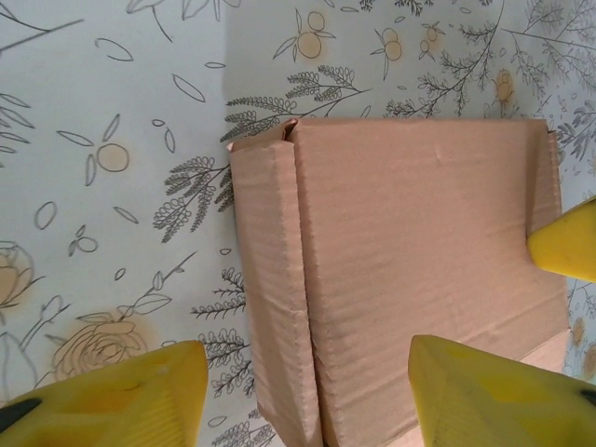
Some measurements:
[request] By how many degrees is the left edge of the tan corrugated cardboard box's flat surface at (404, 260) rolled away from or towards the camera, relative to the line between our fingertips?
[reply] 32 degrees towards
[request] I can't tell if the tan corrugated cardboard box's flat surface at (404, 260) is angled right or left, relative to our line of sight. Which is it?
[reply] right
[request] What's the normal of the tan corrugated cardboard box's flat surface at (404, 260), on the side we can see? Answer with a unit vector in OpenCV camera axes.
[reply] [0.52, -0.01, -0.86]
